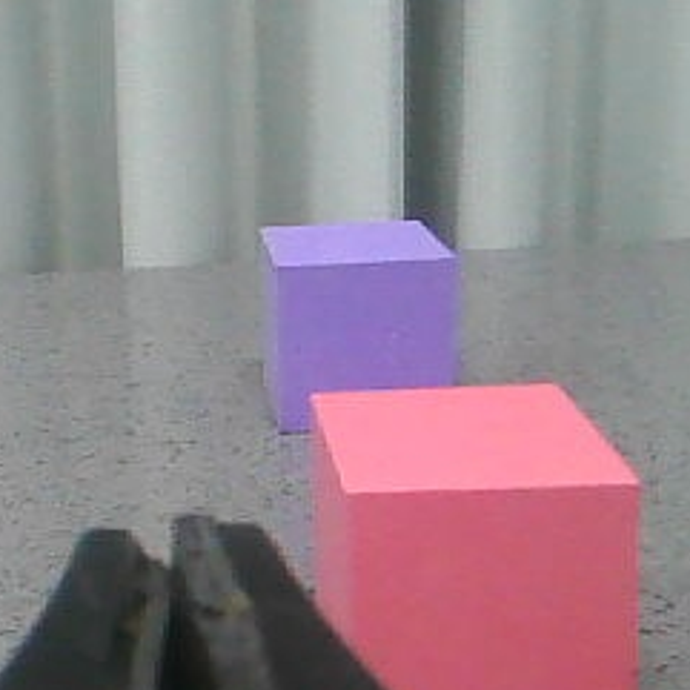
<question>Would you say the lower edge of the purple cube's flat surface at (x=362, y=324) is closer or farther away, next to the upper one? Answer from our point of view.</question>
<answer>Farther away</answer>
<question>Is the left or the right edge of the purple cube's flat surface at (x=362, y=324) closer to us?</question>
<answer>Left</answer>
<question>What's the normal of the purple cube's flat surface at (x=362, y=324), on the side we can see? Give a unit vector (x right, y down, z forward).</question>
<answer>(0.17, 0.31, -0.94)</answer>
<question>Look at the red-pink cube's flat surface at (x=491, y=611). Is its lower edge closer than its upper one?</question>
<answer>No</answer>
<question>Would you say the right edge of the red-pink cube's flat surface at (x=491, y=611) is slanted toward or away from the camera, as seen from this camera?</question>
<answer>Away</answer>
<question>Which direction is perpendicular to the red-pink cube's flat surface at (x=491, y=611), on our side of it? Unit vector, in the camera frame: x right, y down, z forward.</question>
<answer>(0.10, 0.32, -0.94)</answer>
